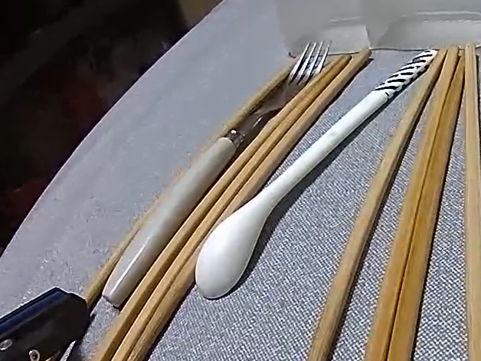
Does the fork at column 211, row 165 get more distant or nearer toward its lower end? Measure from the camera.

Nearer.

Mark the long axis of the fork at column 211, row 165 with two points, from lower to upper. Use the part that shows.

column 106, row 299 and column 333, row 47

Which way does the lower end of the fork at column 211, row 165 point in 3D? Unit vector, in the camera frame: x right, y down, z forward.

(-0.54, 0.63, -0.56)

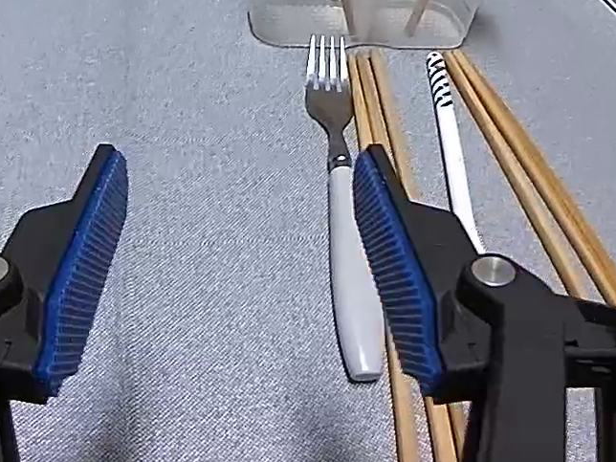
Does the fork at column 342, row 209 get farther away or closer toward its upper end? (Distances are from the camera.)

Farther away.

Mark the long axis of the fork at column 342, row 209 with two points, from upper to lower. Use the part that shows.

column 317, row 35 and column 362, row 382

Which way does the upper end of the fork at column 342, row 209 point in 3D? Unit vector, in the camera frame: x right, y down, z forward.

(-0.06, -0.79, 0.61)

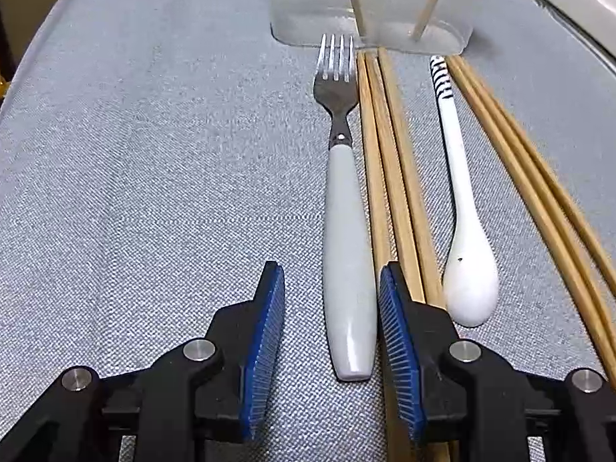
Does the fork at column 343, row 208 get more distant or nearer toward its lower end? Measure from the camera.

Nearer.

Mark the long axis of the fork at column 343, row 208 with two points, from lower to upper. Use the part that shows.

column 354, row 380 and column 332, row 34

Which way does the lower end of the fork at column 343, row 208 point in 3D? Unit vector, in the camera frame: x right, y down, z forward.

(-0.01, 0.80, -0.61)

